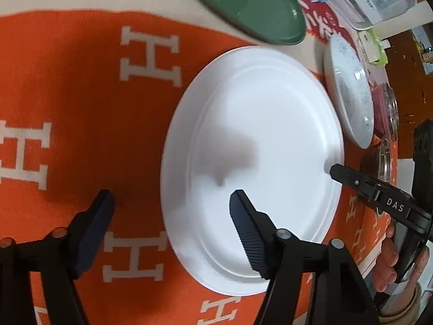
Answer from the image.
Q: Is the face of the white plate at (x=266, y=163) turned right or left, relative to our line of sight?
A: Right.
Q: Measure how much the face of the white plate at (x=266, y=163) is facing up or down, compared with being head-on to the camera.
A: Down by 2°.
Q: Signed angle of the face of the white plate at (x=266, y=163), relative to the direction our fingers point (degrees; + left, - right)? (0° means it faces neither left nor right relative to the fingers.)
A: -17
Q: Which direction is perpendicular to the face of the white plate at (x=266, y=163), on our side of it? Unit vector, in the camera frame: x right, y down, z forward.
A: x=0.51, y=0.02, z=-0.86
